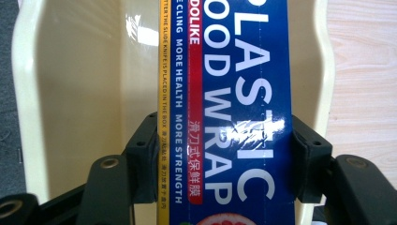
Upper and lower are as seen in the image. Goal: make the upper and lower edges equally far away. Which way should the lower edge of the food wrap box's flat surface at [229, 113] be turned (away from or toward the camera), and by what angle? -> Turn it away from the camera by 6°
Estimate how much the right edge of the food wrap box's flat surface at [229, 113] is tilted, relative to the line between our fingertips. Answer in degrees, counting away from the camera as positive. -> 3
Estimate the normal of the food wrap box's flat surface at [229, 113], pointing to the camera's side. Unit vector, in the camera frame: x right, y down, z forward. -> [0.05, -0.10, -0.99]
